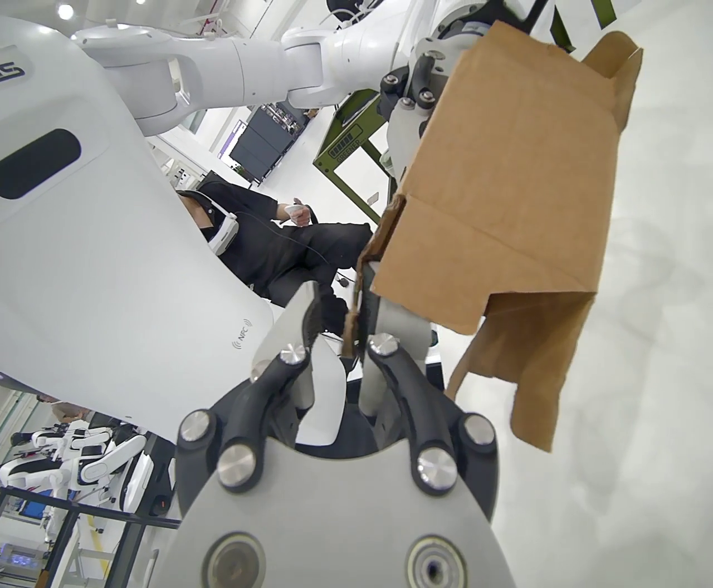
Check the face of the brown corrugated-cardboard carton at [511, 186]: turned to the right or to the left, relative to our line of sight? right
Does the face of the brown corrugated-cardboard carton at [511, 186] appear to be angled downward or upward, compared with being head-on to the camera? up
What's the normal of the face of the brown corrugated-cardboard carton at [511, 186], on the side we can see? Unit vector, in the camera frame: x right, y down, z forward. x=0.10, y=-0.15, z=-0.98
